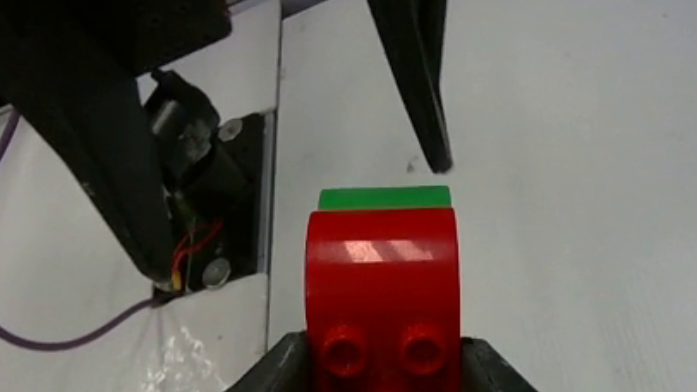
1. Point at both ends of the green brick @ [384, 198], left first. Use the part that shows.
[318, 200] and [450, 196]
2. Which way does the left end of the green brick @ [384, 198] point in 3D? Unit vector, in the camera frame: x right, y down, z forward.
x=-0.99, y=0.04, z=0.09
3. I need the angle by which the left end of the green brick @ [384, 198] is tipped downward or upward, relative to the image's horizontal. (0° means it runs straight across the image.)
downward by 2°
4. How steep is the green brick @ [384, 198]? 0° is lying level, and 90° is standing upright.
21°
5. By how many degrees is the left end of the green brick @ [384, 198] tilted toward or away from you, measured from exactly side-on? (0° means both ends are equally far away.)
away from me by 2°
